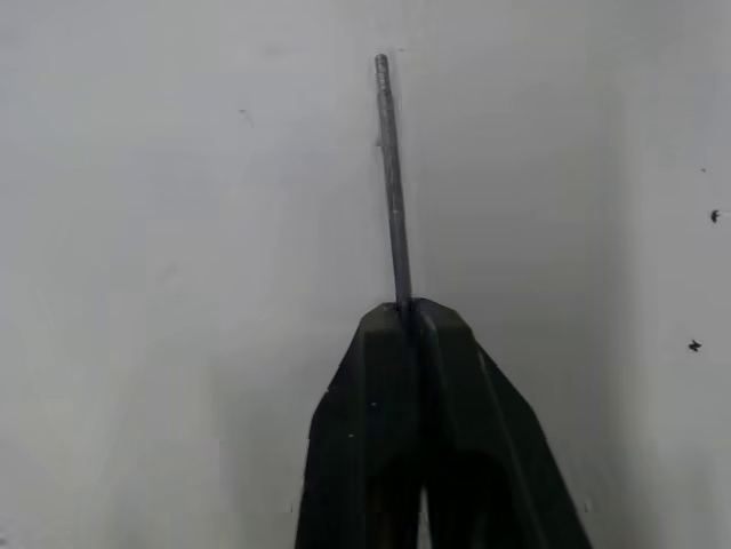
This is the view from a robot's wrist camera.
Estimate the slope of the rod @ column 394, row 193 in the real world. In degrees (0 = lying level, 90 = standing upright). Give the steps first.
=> Ends: lower column 407, row 321; upper column 381, row 54
Axis, upper to lower (right, down, forward): x=0.10, y=0.99, z=0.06
Up: x=0.04, y=0.11, z=-0.99
Result: 3°
